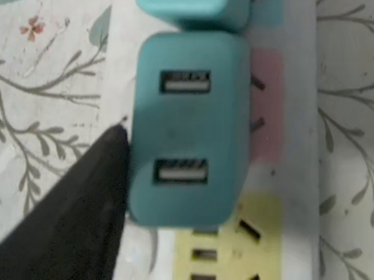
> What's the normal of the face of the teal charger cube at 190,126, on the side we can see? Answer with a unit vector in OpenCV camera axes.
(-0.20, 0.11, -0.97)
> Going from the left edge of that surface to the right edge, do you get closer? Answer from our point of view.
yep
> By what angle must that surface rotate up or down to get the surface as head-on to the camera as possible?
turn it up by 5 degrees
